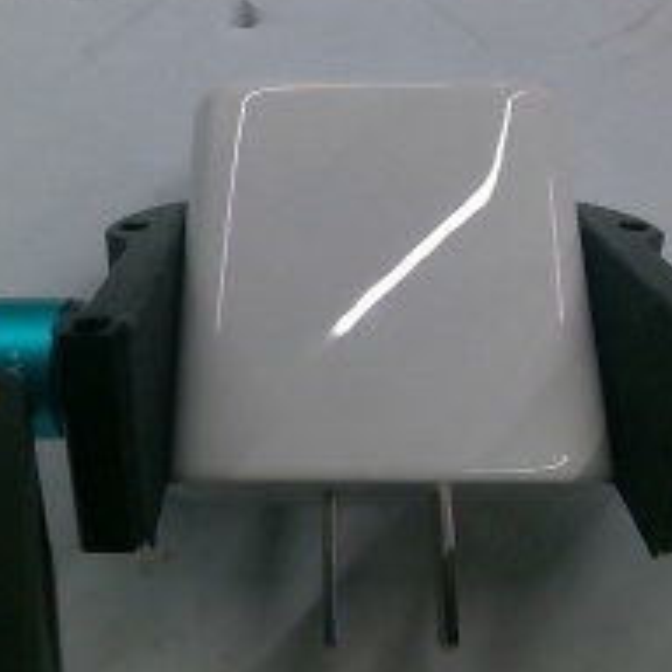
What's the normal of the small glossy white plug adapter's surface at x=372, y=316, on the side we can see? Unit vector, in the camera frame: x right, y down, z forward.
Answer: x=0.01, y=-0.24, z=-0.97
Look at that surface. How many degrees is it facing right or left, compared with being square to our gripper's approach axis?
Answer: left by 2 degrees
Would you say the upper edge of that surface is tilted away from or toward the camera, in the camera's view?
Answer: away
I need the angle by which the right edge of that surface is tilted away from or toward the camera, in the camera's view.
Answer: away by 3 degrees
